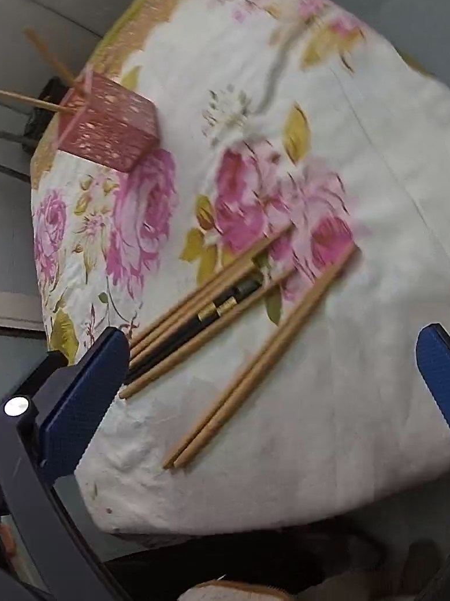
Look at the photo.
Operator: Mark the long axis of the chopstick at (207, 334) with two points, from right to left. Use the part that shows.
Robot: (293, 267) and (120, 398)
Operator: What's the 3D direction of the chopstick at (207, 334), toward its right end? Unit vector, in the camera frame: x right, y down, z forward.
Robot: (0.66, -0.54, -0.53)
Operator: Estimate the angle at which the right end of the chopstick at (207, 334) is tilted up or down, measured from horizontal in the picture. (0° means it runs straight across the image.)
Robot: up by 37°
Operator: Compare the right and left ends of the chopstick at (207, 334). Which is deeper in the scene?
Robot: the left end
